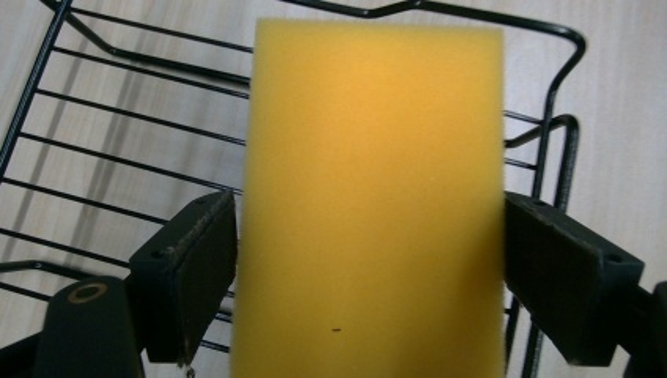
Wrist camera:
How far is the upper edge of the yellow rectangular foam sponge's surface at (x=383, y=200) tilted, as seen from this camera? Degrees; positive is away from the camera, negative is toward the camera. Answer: 2
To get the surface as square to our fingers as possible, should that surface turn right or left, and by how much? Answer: Turn it left by 1 degree
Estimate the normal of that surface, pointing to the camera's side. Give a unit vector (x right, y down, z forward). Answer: (0.01, -0.07, -1.00)
